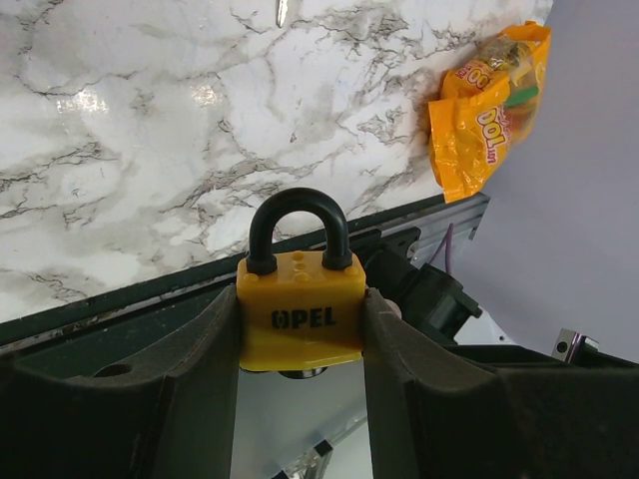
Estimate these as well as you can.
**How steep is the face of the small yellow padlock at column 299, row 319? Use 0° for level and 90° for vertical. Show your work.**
Normal (right, down, forward): [0.15, 0.29, -0.94]
Up: [0.64, 0.50, -0.58]
Result: 38 deg

